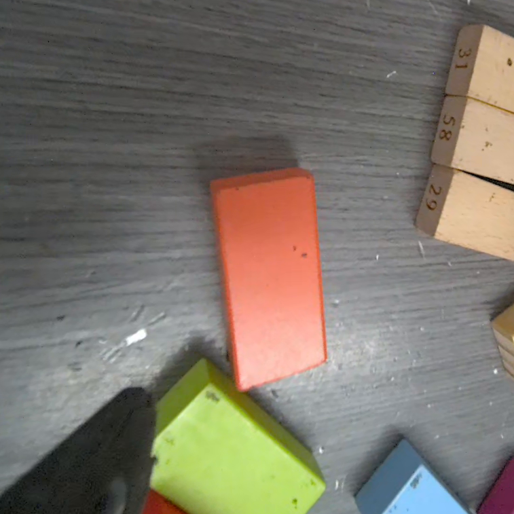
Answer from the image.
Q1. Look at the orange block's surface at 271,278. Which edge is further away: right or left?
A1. Right

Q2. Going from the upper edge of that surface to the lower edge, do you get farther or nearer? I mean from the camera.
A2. Farther

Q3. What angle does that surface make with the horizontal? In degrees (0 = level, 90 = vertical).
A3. 1 degree

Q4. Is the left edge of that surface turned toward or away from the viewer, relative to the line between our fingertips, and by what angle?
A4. Toward by 26 degrees

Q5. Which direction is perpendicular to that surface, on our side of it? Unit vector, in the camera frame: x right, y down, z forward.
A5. [0.24, 0.31, -0.92]

